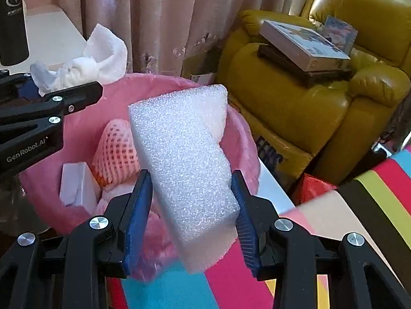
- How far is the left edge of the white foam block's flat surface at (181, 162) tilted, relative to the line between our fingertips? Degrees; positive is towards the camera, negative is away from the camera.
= 4
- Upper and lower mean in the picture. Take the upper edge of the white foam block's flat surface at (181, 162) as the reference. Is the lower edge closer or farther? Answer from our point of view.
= Closer.
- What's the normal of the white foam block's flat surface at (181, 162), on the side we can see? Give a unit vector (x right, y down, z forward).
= [0.12, -0.59, -0.80]
